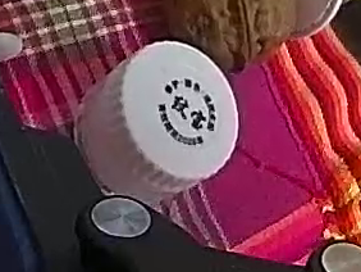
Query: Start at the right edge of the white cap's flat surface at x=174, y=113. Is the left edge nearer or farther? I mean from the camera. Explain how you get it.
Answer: Normal (right, down, forward): [0.58, -0.31, -0.75]
Result: nearer
